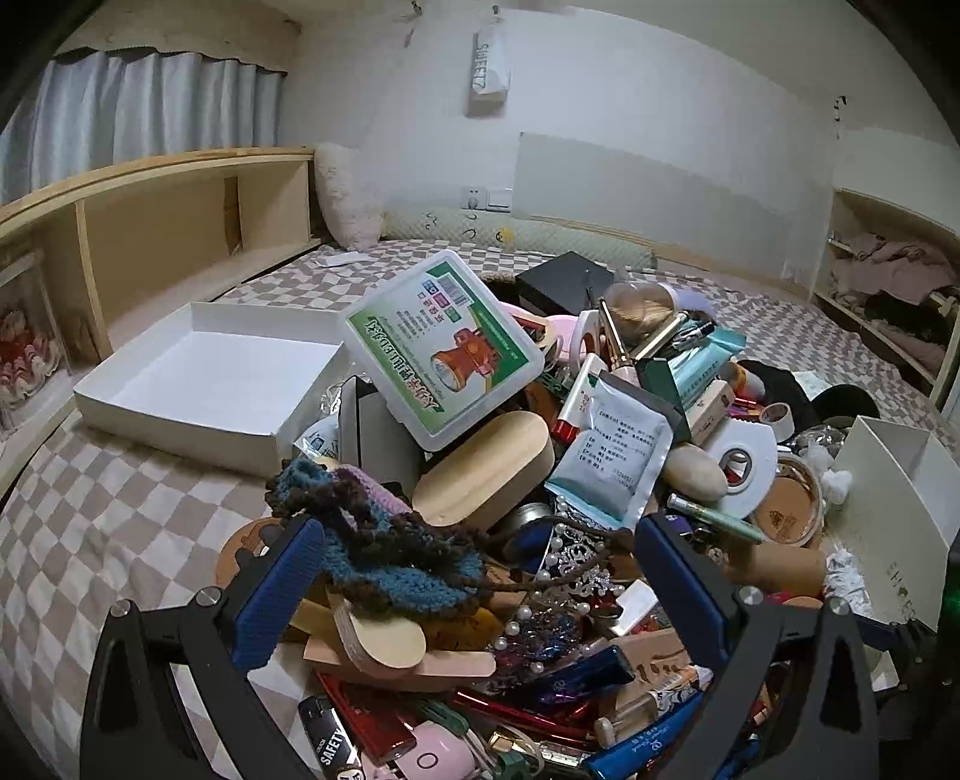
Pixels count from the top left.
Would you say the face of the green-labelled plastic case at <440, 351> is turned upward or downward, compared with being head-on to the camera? Up.
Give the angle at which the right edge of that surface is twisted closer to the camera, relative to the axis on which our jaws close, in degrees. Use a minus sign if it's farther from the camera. -9
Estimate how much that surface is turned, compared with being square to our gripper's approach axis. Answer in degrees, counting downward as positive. -27
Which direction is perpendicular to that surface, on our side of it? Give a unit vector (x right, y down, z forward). (0.17, -0.25, -0.95)
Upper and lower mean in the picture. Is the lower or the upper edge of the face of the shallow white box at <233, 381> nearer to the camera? Lower.
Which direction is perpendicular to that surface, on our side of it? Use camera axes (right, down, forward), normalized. (0.17, -0.84, -0.52)
